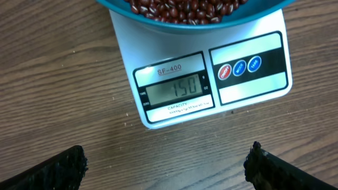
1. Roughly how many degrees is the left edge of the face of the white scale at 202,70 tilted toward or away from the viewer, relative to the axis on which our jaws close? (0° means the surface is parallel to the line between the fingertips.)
0°
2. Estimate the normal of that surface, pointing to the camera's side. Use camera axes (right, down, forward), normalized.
[0.00, 0.17, -0.99]
